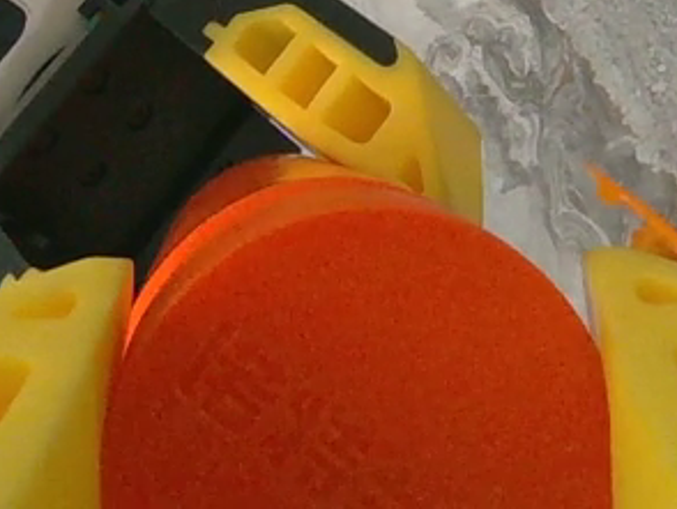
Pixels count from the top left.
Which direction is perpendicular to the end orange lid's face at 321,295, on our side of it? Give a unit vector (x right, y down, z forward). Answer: [0.10, 0.18, -0.98]
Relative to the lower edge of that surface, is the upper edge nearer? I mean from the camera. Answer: yes
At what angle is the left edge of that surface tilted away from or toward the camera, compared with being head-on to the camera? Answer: toward the camera by 5°
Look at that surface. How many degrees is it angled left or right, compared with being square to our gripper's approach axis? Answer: right by 8°
